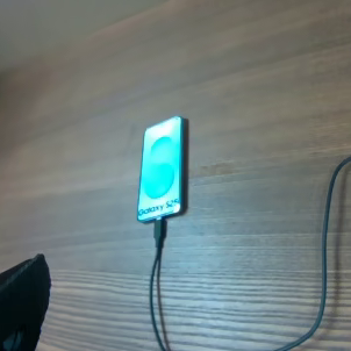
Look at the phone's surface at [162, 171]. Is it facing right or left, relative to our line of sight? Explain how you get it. Normal (right, down, forward): x=-0.60, y=-0.39, z=-0.70
Result: Left
